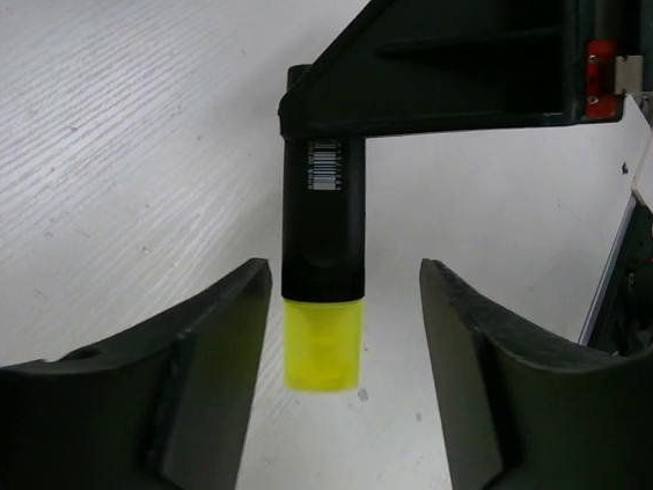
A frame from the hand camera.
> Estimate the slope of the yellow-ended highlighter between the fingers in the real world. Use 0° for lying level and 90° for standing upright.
18°.
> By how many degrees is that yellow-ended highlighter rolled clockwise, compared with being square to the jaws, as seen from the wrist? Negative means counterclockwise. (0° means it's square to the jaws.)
2
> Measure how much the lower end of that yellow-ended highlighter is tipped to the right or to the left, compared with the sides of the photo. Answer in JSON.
{"direction": "none", "degrees": 0}
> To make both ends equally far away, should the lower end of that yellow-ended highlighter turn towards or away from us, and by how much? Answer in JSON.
{"turn": "towards", "degrees": 16}
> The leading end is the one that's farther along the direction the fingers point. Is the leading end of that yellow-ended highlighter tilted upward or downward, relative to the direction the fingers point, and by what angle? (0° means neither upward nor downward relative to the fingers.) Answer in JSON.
{"direction": "up", "degrees": 49}
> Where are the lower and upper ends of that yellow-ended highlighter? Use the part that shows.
<321, 391> and <323, 138>
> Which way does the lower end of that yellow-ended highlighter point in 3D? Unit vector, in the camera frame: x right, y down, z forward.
x=-0.01, y=0.97, z=0.23
